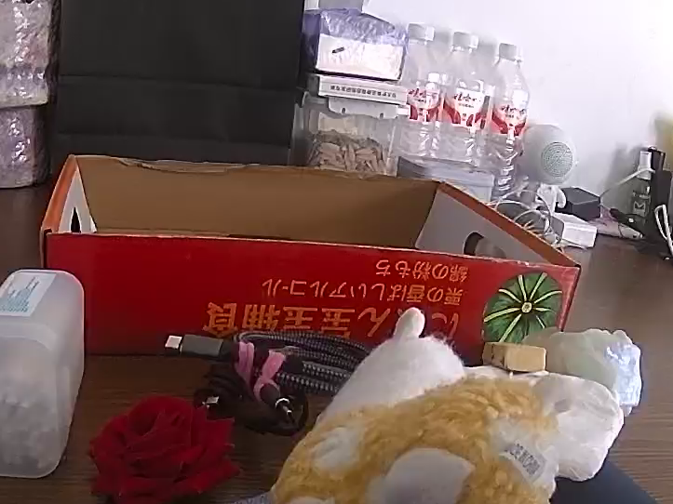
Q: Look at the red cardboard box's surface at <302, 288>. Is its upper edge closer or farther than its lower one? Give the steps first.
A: Normal (right, down, forward): (0.28, 0.35, -0.90)
Result: Closer.
